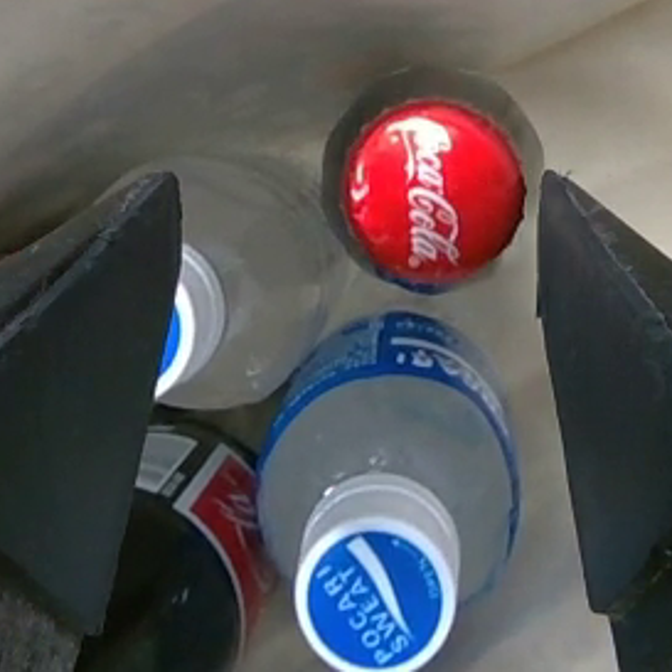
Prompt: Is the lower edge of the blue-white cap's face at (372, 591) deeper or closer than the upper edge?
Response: Deeper.

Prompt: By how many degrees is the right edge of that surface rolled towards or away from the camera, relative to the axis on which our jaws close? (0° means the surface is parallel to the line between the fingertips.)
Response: 2° towards the camera.

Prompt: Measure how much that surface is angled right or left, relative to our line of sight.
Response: 4° left.

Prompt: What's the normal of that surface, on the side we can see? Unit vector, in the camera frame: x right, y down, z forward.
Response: [-0.09, 0.18, -0.98]

